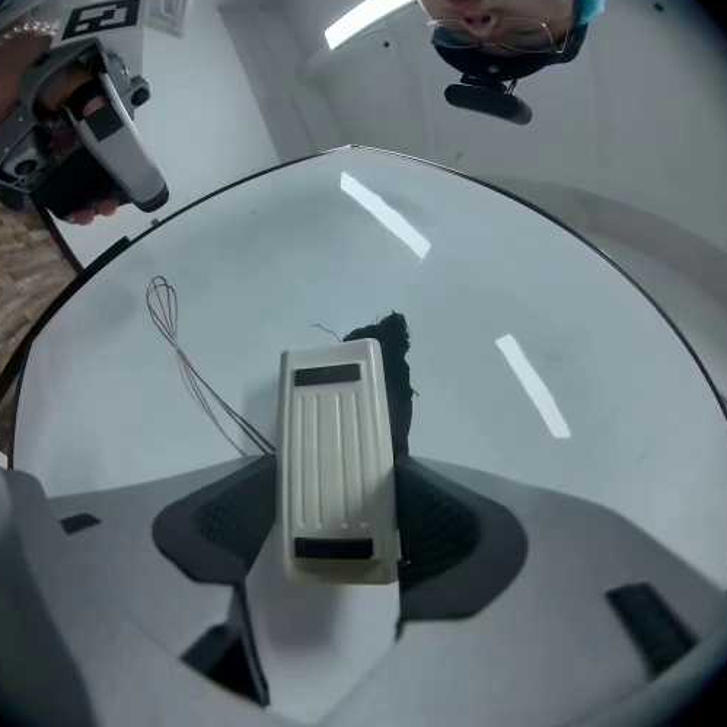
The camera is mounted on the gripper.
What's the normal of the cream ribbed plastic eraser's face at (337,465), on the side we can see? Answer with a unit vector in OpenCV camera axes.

x=-0.02, y=-0.44, z=-0.90

